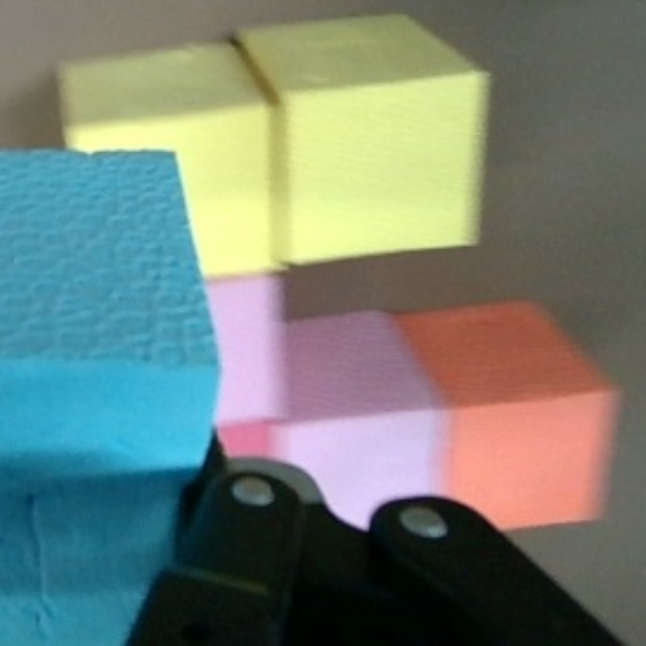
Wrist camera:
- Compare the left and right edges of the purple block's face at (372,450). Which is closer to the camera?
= Left
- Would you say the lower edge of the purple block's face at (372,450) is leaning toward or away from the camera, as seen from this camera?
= Away
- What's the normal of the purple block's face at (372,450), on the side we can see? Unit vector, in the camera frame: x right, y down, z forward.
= (0.31, 0.54, -0.78)
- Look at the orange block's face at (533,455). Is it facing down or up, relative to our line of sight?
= Down
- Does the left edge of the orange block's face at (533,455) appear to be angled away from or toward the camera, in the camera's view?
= Toward
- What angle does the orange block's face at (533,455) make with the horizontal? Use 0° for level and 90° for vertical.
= 2 degrees
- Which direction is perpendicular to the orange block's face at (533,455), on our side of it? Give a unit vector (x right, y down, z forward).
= (0.29, 0.56, -0.78)
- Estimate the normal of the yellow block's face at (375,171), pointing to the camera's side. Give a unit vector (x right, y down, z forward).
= (0.30, 0.59, -0.75)
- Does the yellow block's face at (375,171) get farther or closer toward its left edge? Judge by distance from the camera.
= Closer
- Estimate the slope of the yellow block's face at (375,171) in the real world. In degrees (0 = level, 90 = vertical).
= 2 degrees
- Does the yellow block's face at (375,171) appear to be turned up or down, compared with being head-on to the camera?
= Down
